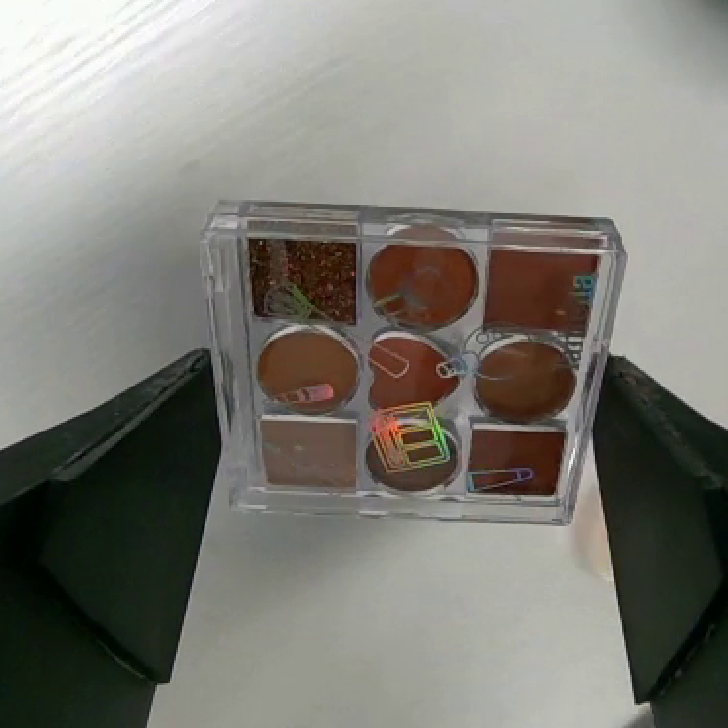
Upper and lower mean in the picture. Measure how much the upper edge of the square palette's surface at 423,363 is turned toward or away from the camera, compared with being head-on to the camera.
36° toward the camera
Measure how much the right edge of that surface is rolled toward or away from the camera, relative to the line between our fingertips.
0°
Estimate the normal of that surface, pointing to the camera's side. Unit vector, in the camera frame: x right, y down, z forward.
(-0.08, 0.59, -0.80)
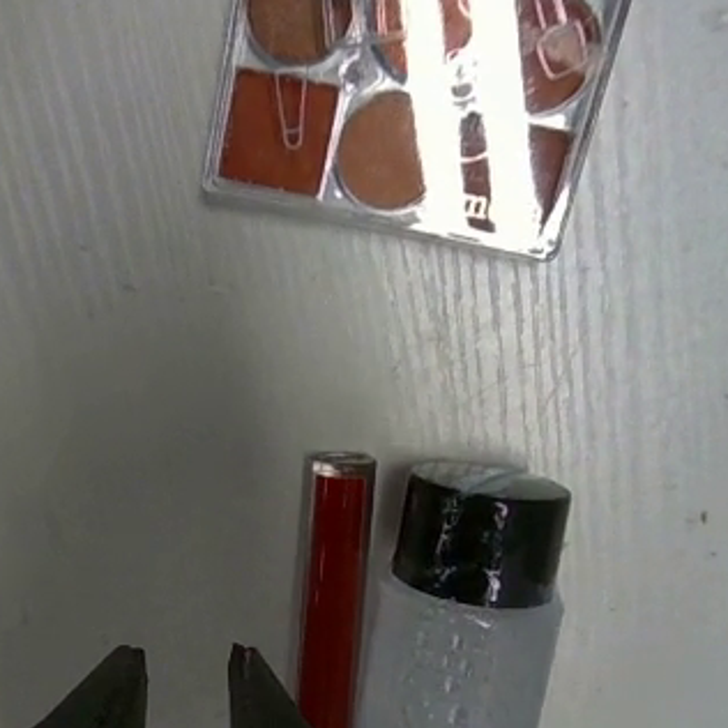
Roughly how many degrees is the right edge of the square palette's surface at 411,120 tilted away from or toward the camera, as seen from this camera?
6° away from the camera
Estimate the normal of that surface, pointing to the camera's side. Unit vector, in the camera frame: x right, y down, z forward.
(0.07, 0.06, -1.00)
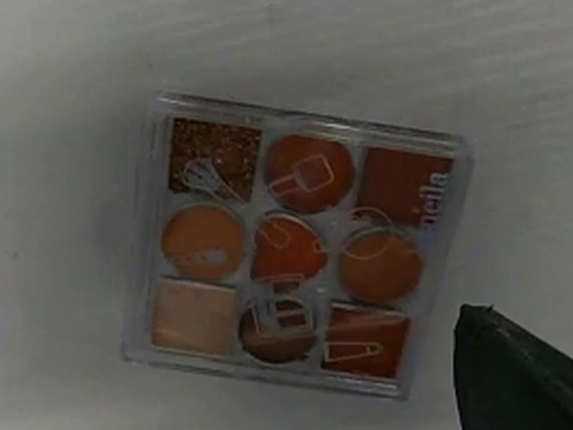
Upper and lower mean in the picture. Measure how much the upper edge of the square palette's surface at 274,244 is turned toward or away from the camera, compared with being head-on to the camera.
28° toward the camera
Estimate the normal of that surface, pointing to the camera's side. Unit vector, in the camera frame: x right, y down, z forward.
(-0.10, 0.43, -0.90)
